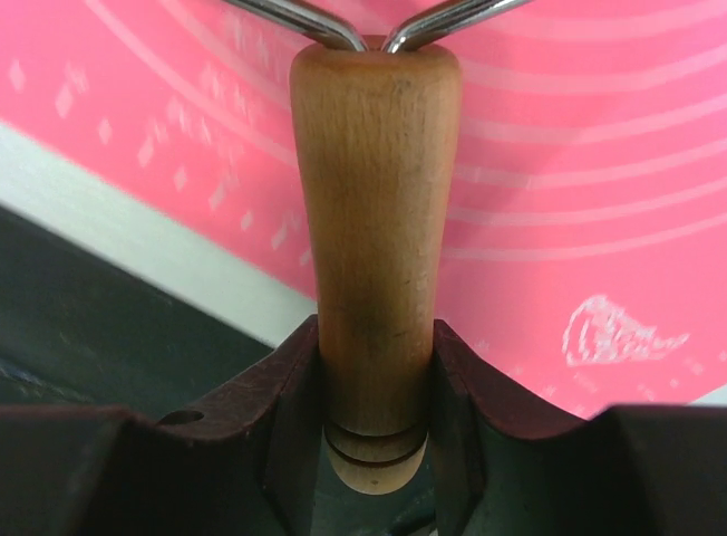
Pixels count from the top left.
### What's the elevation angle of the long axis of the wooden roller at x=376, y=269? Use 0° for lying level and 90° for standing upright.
7°

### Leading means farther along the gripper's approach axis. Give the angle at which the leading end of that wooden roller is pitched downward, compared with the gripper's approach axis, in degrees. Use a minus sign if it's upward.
-71

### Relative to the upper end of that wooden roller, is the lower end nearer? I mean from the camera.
no

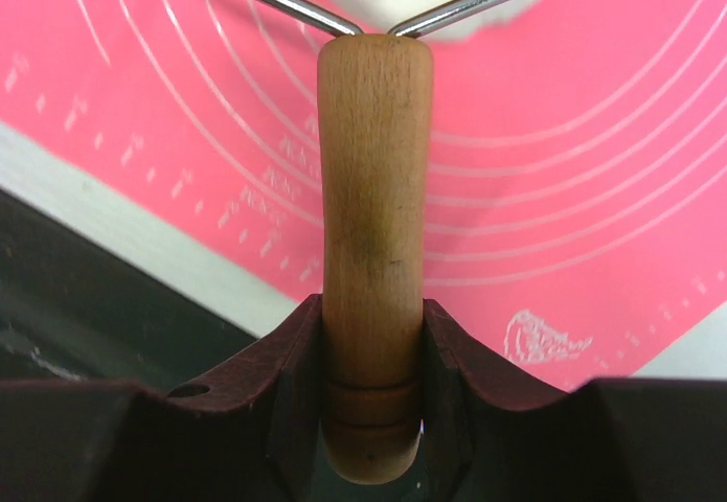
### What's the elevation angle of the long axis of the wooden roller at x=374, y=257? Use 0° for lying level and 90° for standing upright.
14°

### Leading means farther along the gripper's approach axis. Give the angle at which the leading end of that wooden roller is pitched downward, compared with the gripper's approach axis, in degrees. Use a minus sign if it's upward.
-54

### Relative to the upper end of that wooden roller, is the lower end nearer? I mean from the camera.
no

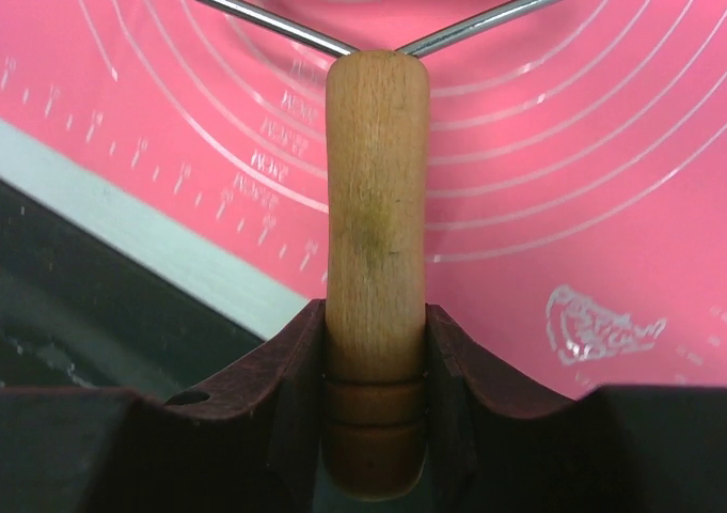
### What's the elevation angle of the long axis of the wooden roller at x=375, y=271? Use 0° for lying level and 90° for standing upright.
15°

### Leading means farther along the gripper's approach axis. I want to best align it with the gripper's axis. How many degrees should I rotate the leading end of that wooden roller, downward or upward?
turn it 39° down

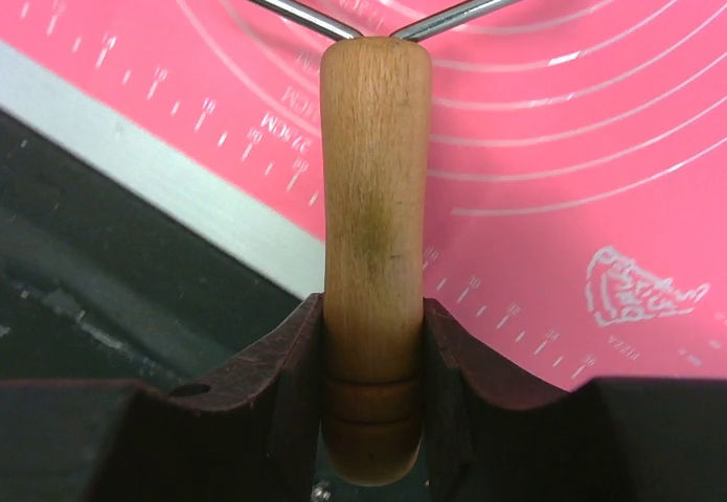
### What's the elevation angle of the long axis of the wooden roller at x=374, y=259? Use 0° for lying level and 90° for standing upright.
11°

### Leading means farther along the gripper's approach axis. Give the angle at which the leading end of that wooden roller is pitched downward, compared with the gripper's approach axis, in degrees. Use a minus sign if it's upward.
-48

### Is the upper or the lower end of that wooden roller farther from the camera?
lower

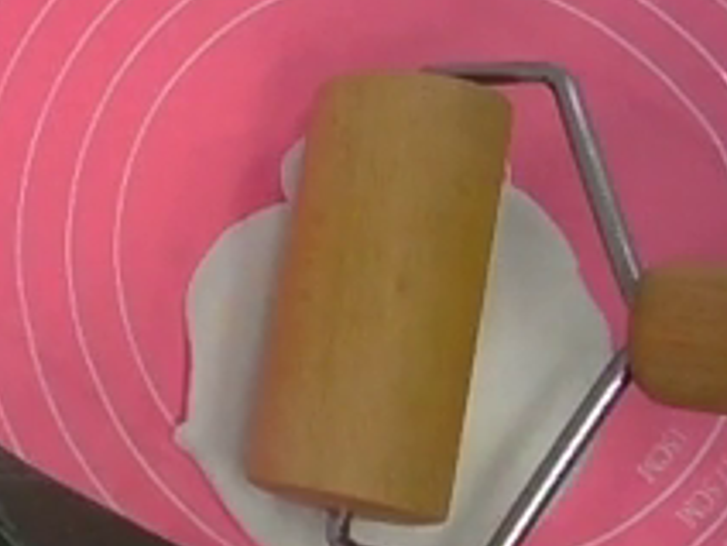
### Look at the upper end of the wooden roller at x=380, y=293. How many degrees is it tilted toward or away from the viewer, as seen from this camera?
7° away

